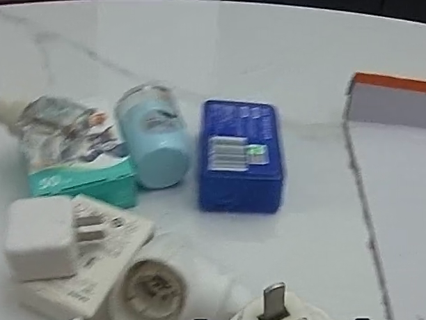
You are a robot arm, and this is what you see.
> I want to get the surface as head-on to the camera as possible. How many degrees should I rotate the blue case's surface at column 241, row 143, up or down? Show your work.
Normal (right, down, forward): (0.06, -0.74, -0.67)
Result: turn it 50° down
